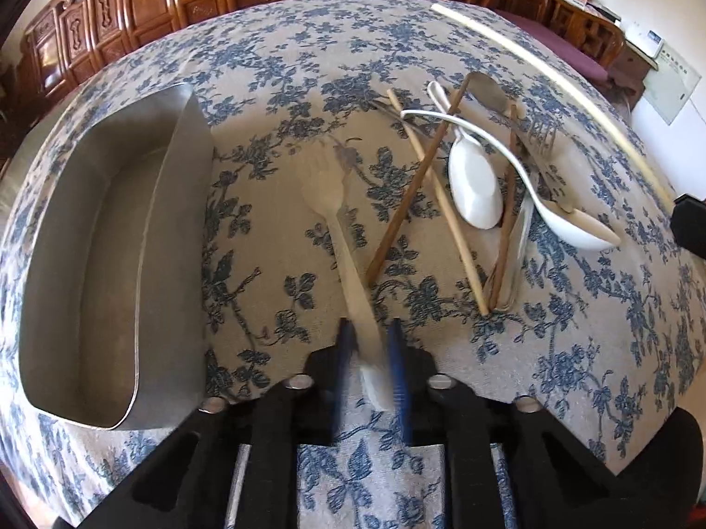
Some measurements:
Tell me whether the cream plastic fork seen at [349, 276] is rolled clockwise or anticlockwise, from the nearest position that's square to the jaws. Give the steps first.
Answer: Ends: upper [312, 141]; lower [390, 410]
Axis, lower to upper (right, down, forward): [-0.26, -0.85, 0.46]
Fingers: [0.05, -0.29, 0.96]
Result: anticlockwise
